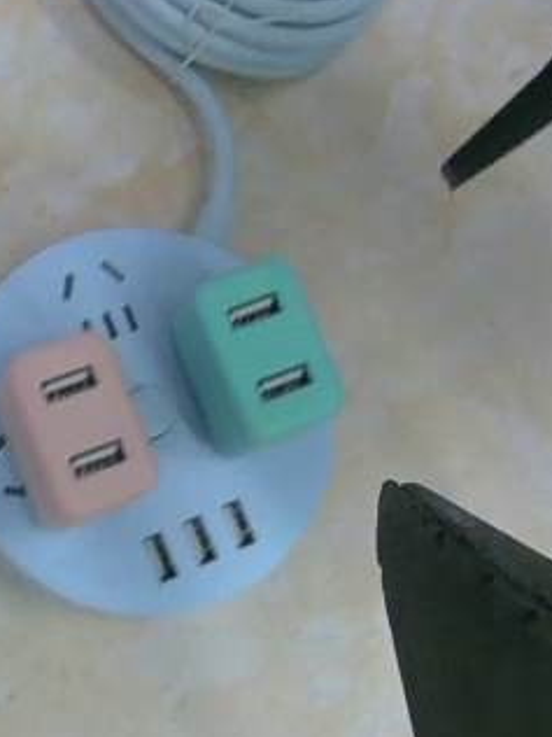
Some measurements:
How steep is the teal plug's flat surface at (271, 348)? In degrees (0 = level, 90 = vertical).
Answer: 7°.
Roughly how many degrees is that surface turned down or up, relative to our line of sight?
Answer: 11° up.
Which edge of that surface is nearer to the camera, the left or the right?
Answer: The left edge.
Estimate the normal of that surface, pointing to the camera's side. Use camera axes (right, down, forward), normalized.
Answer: (0.25, -0.17, -0.95)
